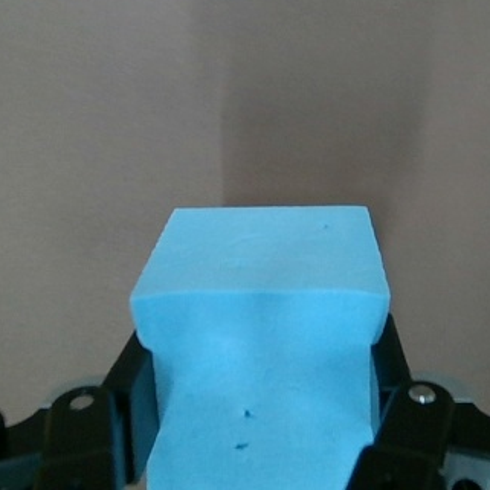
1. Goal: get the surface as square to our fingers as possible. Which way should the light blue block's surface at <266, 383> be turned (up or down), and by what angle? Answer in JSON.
{"turn": "up", "degrees": 6}
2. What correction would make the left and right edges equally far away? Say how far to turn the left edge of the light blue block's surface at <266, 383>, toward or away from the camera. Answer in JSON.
{"turn": "toward", "degrees": 1}
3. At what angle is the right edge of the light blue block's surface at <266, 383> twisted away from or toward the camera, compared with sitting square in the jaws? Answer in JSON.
{"direction": "away", "degrees": 2}
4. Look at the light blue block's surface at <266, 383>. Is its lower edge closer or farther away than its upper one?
farther away
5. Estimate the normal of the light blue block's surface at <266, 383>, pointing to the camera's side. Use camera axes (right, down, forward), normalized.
[-0.06, 0.41, -0.91]
